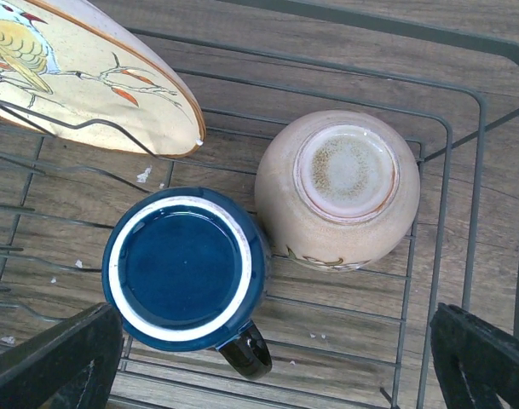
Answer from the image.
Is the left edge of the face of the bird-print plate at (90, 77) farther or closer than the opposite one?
farther
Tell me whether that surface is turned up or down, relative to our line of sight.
down
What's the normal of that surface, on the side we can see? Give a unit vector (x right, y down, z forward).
x=-0.23, y=0.95, z=-0.21
